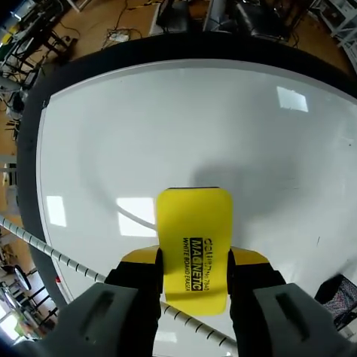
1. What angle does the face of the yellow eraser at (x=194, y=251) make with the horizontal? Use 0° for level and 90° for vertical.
5°
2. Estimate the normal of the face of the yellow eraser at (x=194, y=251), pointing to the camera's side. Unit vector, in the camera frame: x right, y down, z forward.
x=-0.13, y=-0.04, z=-0.99
